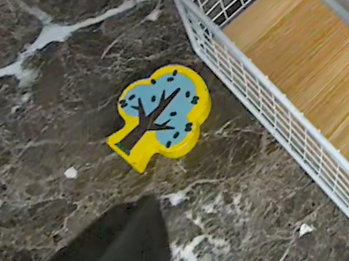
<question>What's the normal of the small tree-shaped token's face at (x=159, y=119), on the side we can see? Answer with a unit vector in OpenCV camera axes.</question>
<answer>x=-0.21, y=-0.29, z=-0.93</answer>
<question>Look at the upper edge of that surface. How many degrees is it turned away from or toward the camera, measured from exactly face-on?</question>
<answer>away from the camera by 18 degrees</answer>
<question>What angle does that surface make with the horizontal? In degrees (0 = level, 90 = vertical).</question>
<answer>0 degrees</answer>
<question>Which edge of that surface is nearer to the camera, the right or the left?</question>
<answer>the right edge</answer>
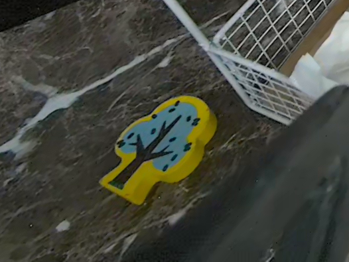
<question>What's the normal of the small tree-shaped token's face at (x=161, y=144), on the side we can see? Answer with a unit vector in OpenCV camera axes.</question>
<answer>x=-0.41, y=-0.39, z=-0.83</answer>
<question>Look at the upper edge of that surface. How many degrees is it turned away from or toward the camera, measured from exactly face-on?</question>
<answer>away from the camera by 24 degrees</answer>
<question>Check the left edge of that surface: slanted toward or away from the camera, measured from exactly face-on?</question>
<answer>away from the camera</answer>
